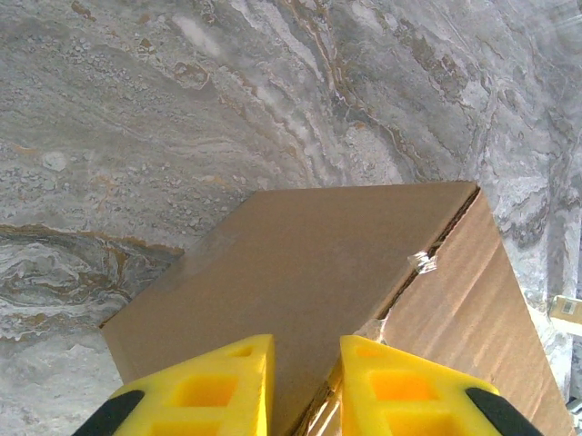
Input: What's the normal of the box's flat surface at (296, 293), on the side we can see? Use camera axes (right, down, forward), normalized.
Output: (-0.51, -0.78, -0.36)
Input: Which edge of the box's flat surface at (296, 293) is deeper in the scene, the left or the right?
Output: Left
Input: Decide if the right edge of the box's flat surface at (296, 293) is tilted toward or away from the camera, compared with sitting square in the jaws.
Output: Toward
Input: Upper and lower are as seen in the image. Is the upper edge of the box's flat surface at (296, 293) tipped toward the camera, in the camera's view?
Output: No
